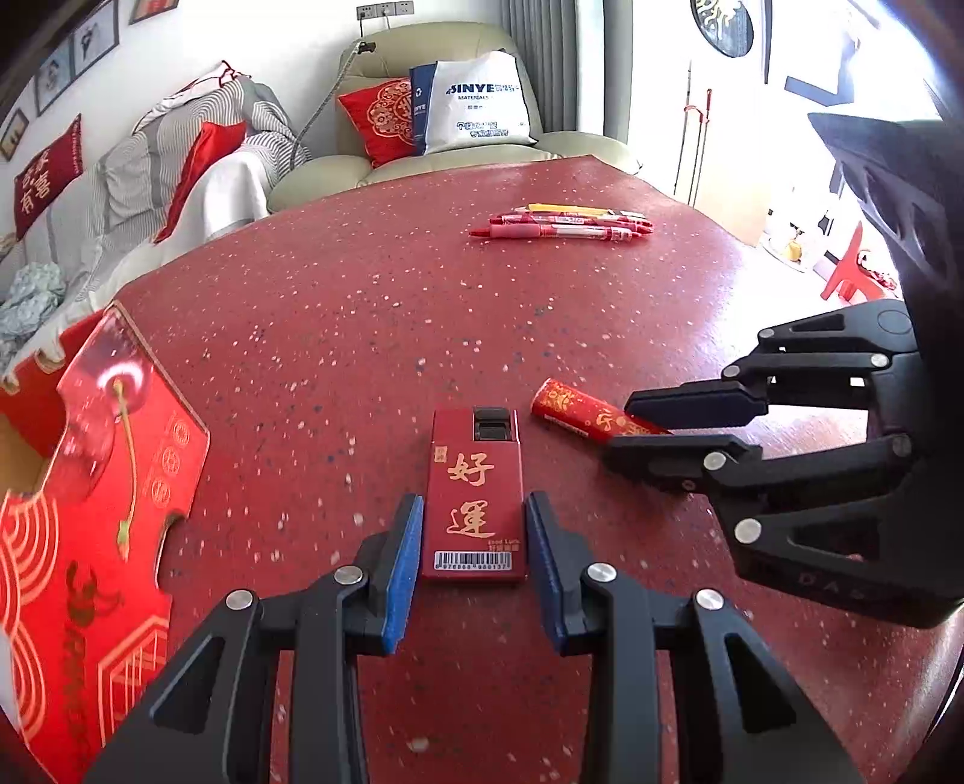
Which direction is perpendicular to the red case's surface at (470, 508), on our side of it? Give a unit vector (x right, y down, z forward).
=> [-0.01, -0.68, -0.73]
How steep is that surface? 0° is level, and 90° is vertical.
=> 2 degrees
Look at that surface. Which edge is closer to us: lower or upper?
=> the lower edge
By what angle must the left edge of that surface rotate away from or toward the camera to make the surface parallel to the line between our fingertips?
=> turn it toward the camera by 3 degrees
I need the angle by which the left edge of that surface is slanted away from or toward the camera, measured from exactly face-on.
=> away from the camera by 2 degrees
